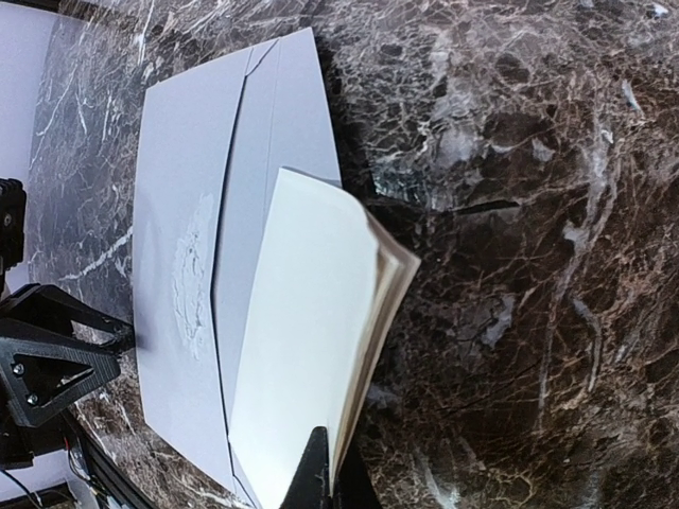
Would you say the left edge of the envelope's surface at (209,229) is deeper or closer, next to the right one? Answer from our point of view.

deeper

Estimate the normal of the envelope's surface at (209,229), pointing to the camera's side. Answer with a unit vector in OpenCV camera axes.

[-0.54, 0.04, -0.84]

